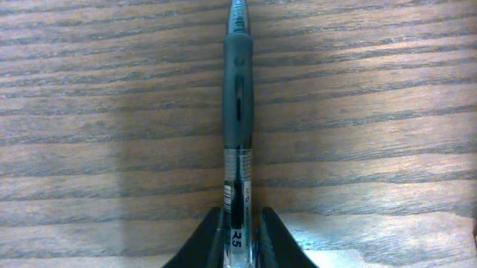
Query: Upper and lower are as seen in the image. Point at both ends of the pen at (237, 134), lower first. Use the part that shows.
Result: (238, 267) and (236, 0)
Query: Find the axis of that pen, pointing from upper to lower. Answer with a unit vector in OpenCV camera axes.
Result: (0.01, 1.00, -0.03)
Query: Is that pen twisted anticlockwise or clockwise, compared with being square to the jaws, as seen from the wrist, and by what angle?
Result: anticlockwise by 1 degree
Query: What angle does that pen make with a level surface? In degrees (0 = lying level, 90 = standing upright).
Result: 3 degrees
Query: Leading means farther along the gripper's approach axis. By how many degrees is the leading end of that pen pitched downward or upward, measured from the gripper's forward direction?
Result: upward by 62 degrees
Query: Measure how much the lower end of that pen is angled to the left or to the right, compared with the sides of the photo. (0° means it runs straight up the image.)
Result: 0 degrees
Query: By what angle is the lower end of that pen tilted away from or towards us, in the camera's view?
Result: towards us by 2 degrees
